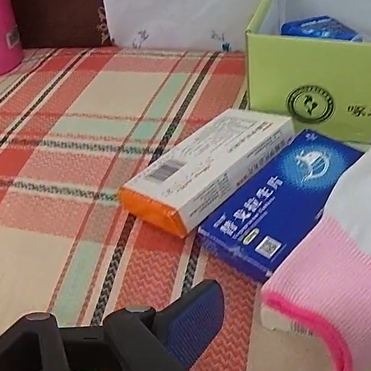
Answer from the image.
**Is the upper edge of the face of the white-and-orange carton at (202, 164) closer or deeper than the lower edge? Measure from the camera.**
deeper

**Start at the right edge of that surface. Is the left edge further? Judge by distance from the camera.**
yes

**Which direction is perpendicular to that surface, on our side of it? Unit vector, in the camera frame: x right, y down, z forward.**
x=-0.35, y=-0.80, z=-0.50

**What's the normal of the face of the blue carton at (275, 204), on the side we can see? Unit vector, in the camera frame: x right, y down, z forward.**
x=-0.18, y=-0.70, z=-0.69

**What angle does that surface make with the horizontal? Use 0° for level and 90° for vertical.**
3°

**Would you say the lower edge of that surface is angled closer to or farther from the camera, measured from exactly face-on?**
closer

